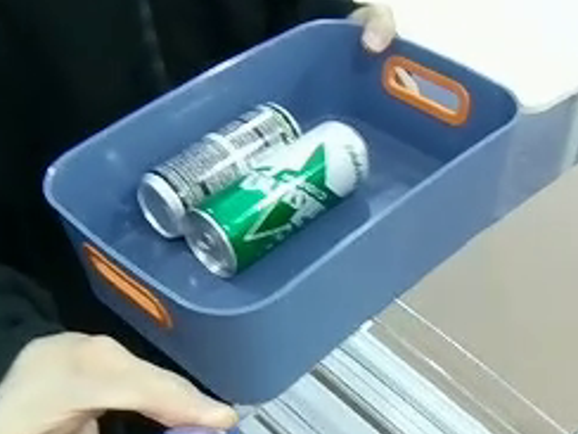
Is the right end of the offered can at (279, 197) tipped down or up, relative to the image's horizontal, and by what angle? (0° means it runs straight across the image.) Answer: 35° up
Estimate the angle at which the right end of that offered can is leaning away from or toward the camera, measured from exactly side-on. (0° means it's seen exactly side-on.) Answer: 30° away from the camera
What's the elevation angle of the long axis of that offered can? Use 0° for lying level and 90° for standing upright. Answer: 0°
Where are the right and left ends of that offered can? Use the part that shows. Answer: (363, 140) and (196, 257)
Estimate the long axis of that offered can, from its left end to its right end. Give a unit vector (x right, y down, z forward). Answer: x=0.70, y=-0.51, z=0.49
